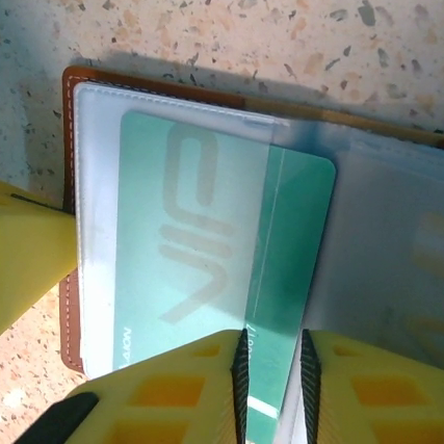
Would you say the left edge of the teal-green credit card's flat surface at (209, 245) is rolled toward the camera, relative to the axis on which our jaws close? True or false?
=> false
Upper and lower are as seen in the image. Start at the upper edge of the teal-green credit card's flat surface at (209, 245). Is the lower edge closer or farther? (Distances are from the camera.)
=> farther
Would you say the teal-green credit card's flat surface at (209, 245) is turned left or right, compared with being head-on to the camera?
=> left
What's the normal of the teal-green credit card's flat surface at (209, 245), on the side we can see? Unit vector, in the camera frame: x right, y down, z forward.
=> [-0.46, 0.30, -0.84]
